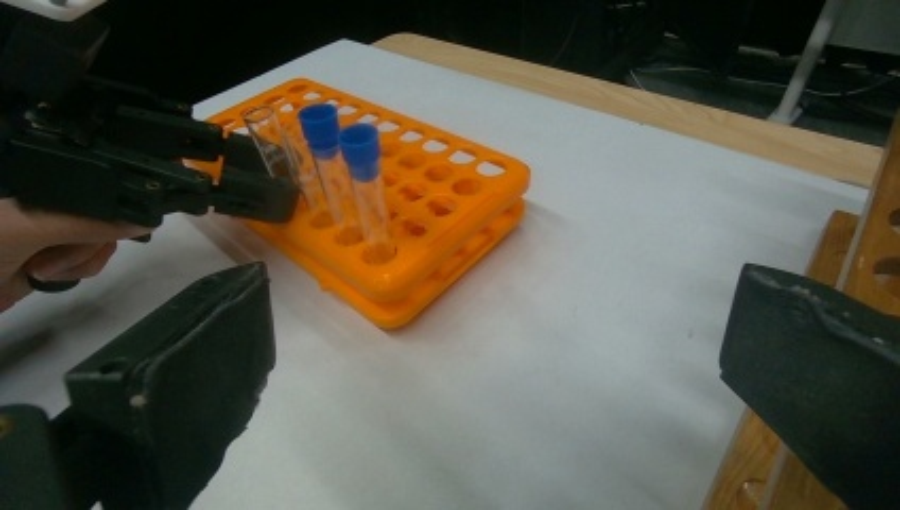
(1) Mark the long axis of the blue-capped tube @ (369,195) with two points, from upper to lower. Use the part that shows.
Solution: (355,124) and (383,262)
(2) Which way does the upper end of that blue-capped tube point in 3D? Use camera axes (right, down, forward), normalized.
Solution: (-0.03, -0.66, -0.75)
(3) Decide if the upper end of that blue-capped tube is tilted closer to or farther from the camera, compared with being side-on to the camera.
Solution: Closer to the camera.
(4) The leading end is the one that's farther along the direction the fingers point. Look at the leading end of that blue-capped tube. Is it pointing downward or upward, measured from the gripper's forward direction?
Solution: Downward.
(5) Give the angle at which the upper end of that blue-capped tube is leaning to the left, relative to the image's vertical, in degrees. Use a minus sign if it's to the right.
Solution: 12
